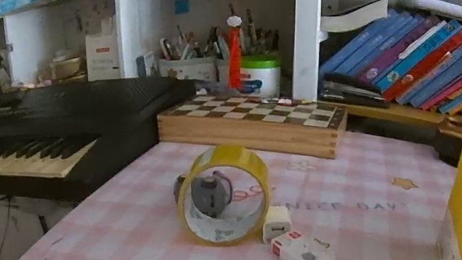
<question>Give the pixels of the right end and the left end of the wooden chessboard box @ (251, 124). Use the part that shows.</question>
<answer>(344, 137) and (157, 117)</answer>
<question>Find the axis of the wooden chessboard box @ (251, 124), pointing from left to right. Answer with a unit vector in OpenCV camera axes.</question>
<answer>(0.92, 0.11, -0.37)</answer>
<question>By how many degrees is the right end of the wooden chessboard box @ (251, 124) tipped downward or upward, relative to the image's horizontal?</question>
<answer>down by 6 degrees</answer>
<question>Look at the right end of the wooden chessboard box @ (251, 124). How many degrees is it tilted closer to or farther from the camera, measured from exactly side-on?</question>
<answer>closer by 20 degrees</answer>
